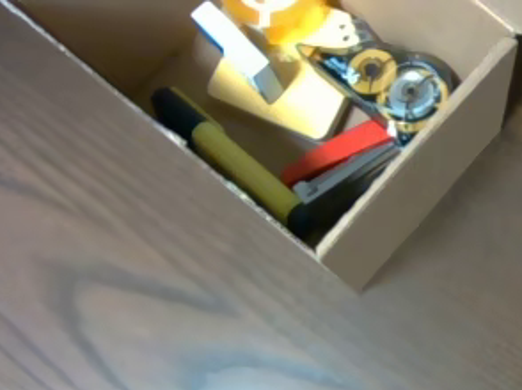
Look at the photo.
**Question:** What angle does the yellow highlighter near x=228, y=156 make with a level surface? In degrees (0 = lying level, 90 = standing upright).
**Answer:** 5 degrees

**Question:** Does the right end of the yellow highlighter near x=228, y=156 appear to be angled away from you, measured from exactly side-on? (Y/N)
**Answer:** N

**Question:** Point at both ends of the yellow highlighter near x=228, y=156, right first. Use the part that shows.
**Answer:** x=293, y=213 and x=154, y=92

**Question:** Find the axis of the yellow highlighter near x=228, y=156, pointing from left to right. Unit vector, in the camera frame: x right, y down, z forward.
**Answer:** x=0.64, y=0.58, z=-0.50

